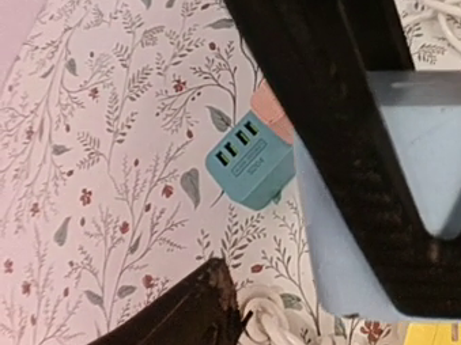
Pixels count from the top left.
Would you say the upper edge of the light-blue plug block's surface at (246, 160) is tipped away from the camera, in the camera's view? yep
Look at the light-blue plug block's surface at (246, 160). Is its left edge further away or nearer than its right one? further away
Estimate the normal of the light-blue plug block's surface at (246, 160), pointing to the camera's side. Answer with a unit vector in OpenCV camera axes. (-0.50, -0.25, -0.83)
